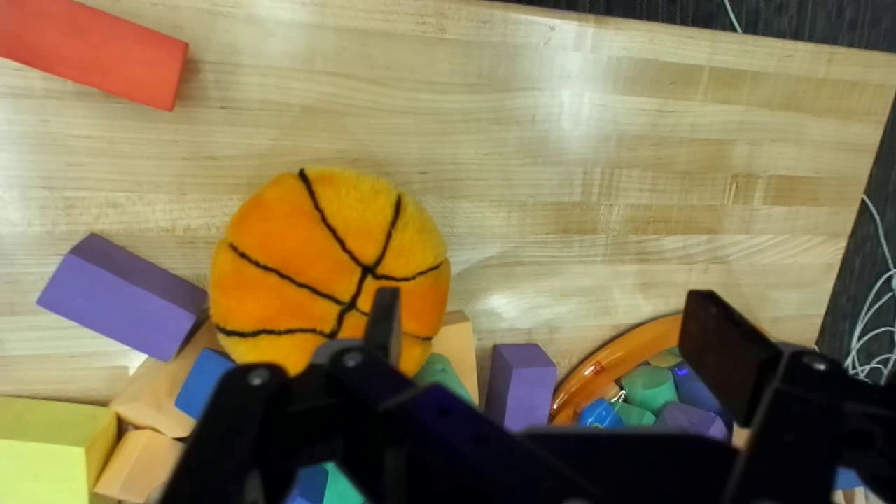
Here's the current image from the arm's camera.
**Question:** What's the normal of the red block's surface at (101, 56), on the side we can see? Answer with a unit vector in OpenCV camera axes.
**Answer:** [0.29, 0.32, -0.90]

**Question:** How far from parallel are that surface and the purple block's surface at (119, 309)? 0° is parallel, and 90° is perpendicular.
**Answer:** 9°.

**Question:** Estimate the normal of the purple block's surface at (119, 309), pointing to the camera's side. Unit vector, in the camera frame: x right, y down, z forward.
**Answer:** [0.28, 0.17, -0.94]

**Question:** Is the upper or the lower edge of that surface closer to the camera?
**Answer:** Upper.

